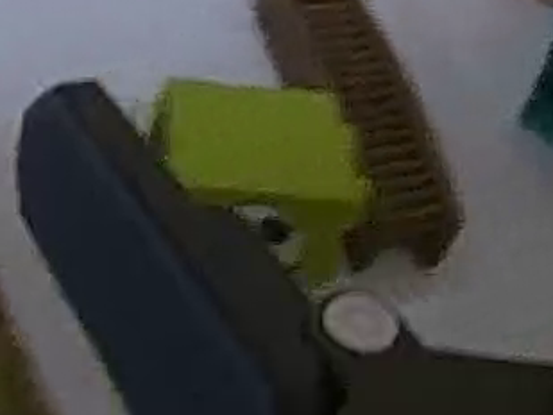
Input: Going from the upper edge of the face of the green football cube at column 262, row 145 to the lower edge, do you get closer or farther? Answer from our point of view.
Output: Closer
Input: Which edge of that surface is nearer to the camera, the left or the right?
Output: Left
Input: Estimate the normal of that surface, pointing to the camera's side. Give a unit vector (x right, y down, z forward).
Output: x=0.31, y=-0.70, z=-0.64
